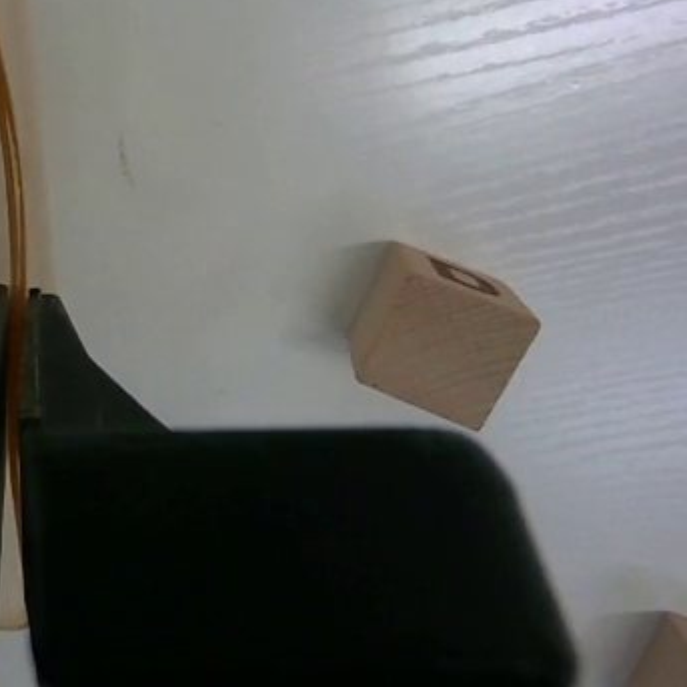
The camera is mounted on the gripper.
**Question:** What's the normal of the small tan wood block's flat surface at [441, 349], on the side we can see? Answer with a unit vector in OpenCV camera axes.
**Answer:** [-0.02, 0.38, -0.93]

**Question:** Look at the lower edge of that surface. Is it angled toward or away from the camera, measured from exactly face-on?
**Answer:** Away.

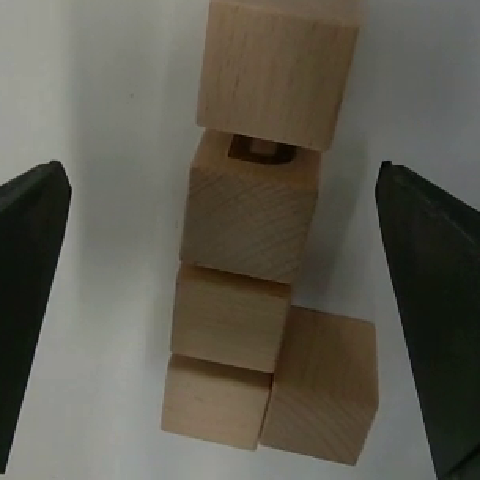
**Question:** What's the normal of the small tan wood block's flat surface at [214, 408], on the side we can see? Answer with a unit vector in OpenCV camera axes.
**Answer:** [-0.16, 0.62, -0.77]

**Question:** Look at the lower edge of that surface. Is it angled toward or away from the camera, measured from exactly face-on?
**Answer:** Away.

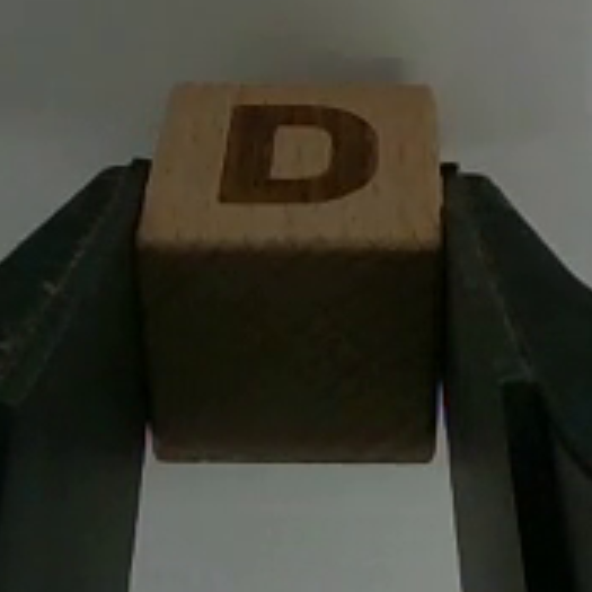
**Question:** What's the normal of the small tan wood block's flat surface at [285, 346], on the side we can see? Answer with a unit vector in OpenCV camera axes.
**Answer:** [-0.04, 0.59, -0.81]

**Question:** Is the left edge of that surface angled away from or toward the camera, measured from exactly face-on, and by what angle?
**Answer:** 3° away.

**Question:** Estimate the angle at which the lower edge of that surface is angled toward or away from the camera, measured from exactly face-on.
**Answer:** 38° away.

